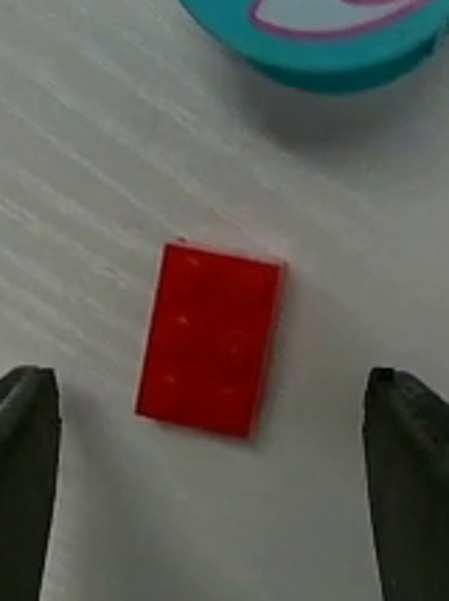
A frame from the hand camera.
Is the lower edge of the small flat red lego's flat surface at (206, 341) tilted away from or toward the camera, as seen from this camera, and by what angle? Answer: 7 deg away
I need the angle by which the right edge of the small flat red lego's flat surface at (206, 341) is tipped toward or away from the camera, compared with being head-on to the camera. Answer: 8 deg toward
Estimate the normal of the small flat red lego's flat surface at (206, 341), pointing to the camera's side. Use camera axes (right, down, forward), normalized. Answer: x=-0.12, y=0.08, z=-0.99
